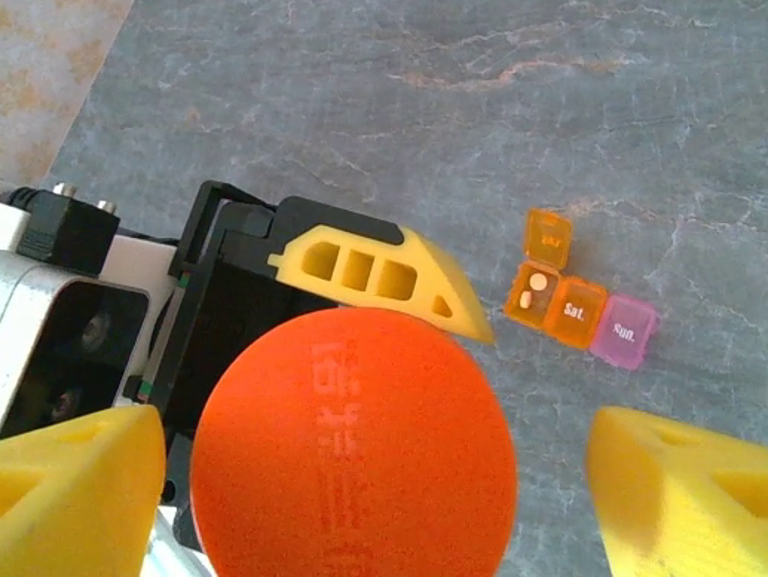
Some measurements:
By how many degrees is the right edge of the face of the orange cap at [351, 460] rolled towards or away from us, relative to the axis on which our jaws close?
Towards us by 6 deg.
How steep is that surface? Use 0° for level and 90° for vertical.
22 deg.
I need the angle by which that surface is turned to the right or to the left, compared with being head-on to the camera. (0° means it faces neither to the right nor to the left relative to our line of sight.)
To the left by 8 deg.
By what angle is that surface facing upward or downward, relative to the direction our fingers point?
Upward by 39 deg.
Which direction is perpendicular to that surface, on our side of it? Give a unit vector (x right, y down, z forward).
(-0.09, -0.11, -0.99)
